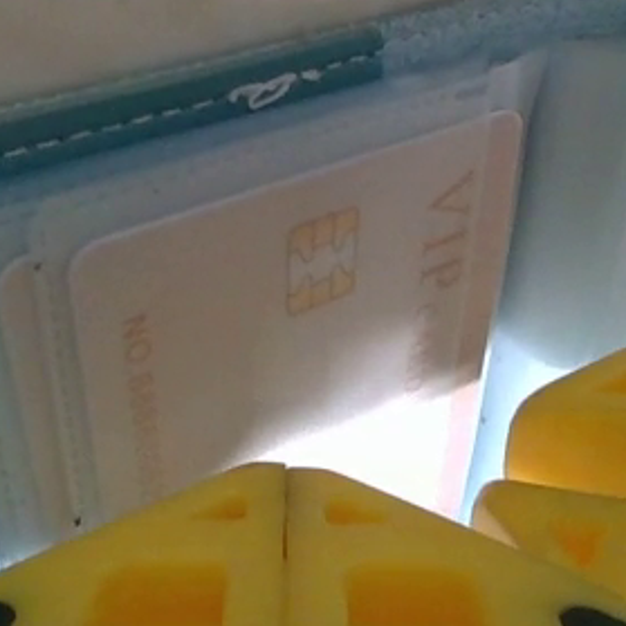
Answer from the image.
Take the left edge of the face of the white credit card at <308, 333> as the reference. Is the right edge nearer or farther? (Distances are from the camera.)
Farther
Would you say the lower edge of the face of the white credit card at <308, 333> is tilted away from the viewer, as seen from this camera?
Yes
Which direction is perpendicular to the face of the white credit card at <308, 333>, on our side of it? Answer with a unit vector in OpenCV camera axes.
[0.56, 0.52, -0.65]
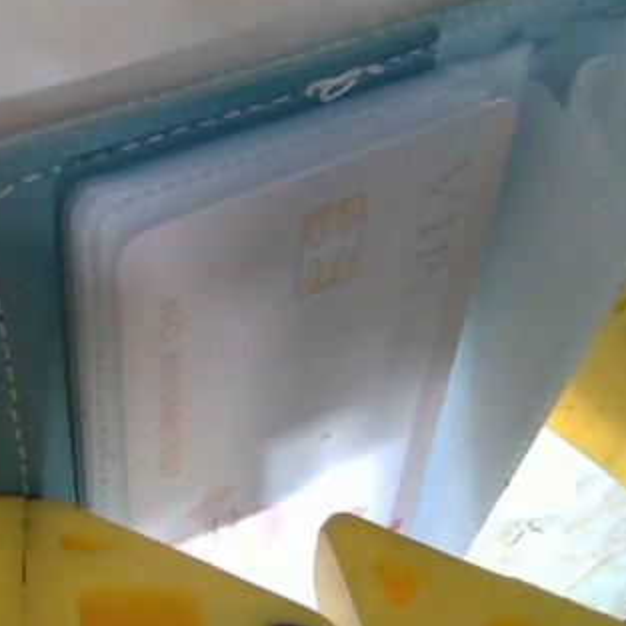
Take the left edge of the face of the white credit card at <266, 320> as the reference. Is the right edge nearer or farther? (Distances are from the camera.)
Farther
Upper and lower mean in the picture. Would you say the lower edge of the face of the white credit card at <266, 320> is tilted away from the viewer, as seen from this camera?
Yes
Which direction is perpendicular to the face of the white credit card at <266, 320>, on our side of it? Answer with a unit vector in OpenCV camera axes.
[0.67, 0.50, -0.55]
